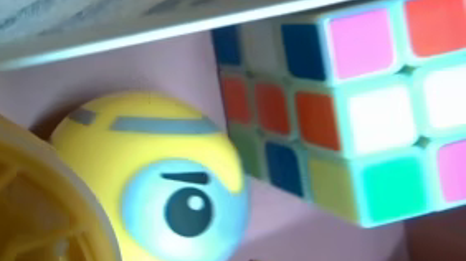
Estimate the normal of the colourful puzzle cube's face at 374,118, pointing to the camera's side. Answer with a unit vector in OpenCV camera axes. (0.44, 0.12, -0.89)
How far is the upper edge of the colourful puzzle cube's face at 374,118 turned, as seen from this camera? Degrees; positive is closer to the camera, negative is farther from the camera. 7
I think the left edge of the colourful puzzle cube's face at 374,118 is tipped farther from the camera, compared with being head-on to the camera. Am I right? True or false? False.
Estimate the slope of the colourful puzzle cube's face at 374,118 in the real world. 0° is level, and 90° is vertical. 3°.
